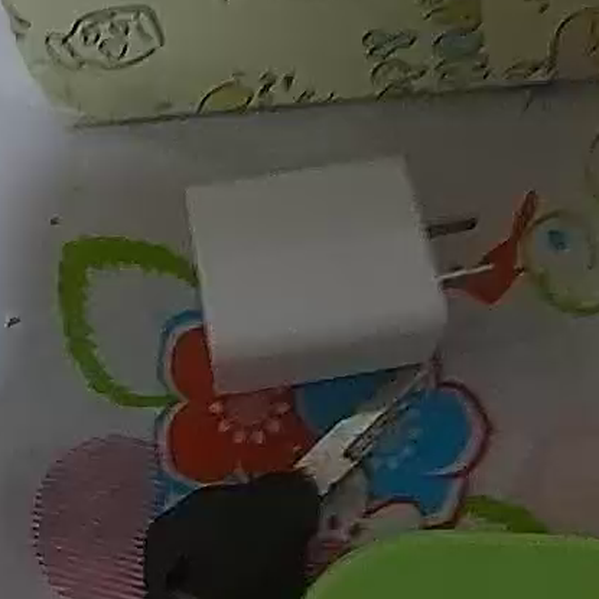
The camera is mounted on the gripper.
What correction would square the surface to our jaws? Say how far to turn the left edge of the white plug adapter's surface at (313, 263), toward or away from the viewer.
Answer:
turn it 2° away from the viewer
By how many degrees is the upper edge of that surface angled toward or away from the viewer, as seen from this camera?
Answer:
24° away from the viewer
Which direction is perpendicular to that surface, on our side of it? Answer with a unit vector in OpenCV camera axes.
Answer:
x=0.03, y=-0.37, z=-0.93
